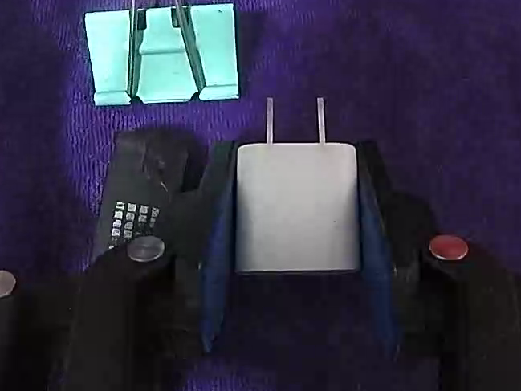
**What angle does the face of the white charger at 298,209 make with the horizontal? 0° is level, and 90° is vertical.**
13°.

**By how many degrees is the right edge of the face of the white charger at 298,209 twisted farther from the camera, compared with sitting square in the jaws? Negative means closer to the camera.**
0

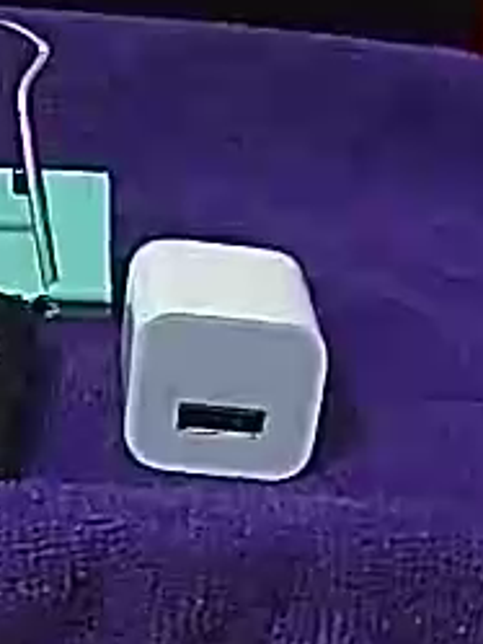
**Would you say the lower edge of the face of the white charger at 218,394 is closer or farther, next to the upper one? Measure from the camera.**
Farther.

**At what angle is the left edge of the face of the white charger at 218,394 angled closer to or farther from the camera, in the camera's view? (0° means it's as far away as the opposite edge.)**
5° closer.

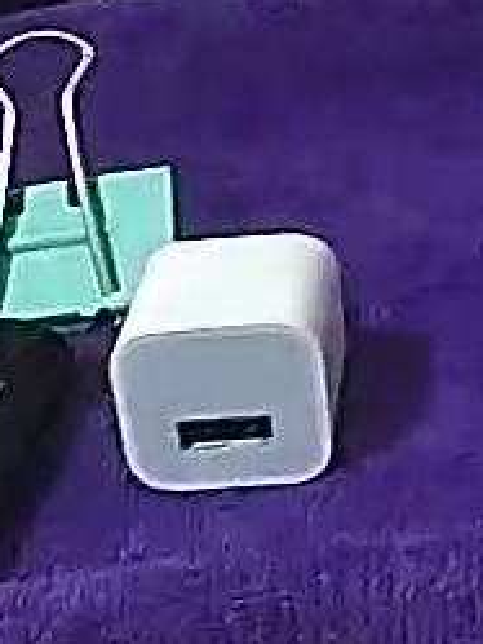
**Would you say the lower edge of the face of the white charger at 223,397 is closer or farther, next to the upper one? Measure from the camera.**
Farther.

